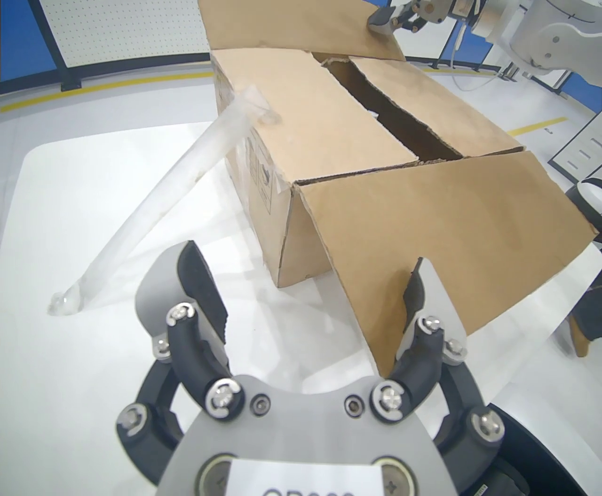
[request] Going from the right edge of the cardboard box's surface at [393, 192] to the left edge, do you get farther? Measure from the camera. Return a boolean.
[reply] false
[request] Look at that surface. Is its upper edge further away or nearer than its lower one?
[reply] further away
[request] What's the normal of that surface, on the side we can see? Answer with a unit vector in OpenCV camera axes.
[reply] x=0.18, y=-0.51, z=-0.84
